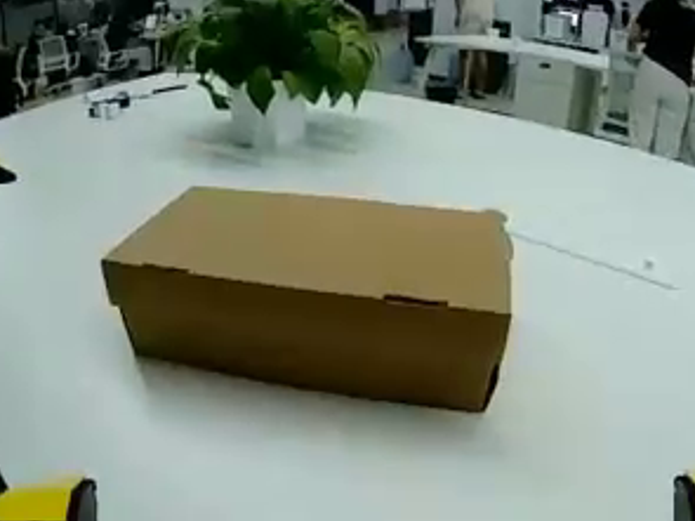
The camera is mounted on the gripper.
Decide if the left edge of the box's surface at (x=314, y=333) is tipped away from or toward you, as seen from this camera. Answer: Away.
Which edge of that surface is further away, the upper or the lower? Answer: Lower.
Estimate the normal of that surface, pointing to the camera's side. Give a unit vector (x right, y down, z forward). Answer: [-0.23, 0.51, -0.83]
